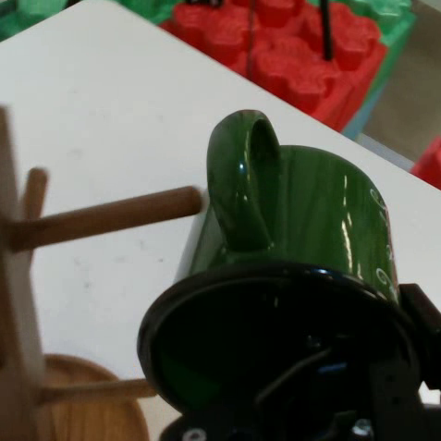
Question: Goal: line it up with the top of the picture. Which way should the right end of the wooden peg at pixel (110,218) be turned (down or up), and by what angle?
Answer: turn it 12 degrees down

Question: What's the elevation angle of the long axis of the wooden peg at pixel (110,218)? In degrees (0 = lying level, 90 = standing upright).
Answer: 28 degrees

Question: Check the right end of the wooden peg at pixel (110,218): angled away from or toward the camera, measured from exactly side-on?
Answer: toward the camera

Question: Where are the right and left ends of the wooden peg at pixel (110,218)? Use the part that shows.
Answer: (200,200) and (9,239)

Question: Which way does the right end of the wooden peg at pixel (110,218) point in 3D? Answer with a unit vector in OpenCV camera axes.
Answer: (0.95, -0.19, -0.26)

